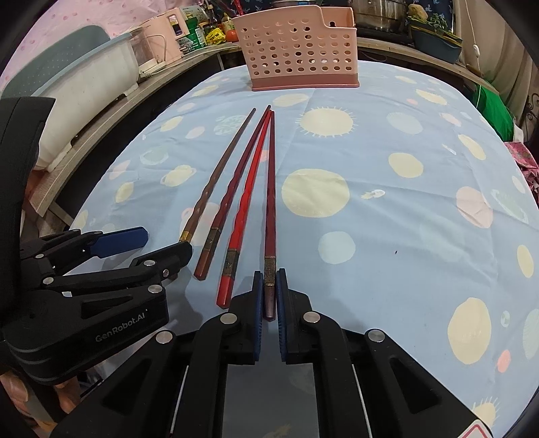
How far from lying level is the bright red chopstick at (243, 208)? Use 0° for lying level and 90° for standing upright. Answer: 1°
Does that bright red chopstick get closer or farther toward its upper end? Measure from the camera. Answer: farther
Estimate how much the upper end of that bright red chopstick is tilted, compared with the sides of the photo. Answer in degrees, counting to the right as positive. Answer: 14
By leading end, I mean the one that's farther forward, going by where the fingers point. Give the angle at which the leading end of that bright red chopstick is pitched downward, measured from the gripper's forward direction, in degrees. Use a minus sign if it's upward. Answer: -43
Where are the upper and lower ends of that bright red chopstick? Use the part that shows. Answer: (269, 111) and (221, 308)
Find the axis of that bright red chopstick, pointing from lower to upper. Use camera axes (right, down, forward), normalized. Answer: [0.12, -0.82, 0.56]
